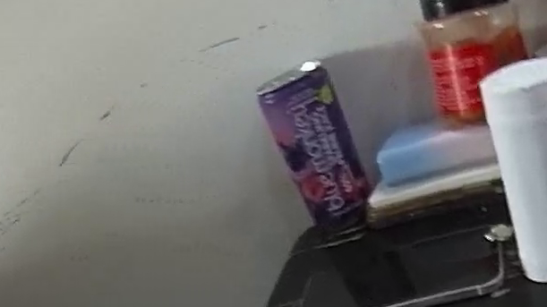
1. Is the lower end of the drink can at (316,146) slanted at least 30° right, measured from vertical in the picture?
no
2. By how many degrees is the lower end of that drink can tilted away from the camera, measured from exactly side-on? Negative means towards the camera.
16
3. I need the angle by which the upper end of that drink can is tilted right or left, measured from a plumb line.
2° right
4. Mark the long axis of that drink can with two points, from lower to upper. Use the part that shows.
(347,223) and (287,70)
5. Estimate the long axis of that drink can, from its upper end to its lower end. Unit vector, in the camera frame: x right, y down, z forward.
(0.42, 0.87, 0.25)
